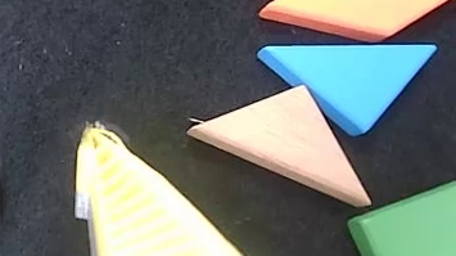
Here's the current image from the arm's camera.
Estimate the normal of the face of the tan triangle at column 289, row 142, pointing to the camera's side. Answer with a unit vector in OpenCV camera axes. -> [0.27, -0.15, -0.95]
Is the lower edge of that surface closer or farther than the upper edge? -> closer
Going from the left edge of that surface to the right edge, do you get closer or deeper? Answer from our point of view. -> deeper
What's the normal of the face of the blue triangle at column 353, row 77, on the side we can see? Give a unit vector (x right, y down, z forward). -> [0.25, -0.22, -0.94]
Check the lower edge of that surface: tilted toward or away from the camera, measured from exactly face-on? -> toward
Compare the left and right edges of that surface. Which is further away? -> right
